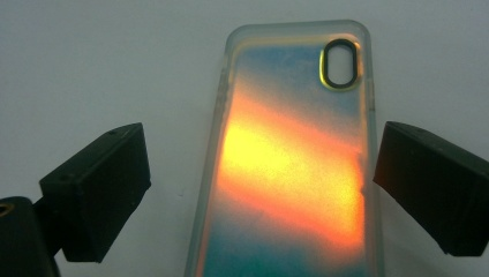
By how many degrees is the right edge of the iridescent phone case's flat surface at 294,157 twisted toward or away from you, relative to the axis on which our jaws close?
toward me by 10 degrees

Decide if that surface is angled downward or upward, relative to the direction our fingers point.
upward

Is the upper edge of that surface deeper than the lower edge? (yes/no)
yes

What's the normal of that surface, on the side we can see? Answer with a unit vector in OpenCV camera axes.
x=-0.16, y=-0.37, z=-0.91

